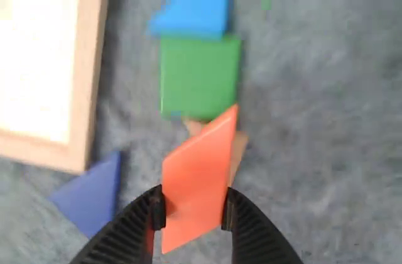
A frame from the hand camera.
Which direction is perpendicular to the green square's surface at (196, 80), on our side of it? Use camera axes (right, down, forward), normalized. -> (-0.03, 0.37, -0.93)
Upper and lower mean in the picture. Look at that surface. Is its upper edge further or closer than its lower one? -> closer
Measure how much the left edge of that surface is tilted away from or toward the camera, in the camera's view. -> away from the camera by 3°
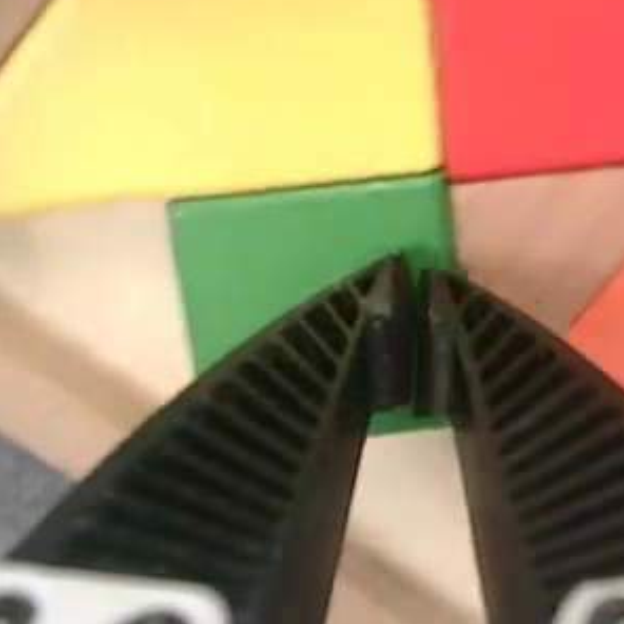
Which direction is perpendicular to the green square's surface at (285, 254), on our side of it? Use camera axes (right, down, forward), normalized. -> (-0.13, 0.44, -0.89)
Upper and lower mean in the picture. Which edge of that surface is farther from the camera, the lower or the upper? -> the lower edge
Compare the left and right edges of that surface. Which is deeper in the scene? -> the left edge
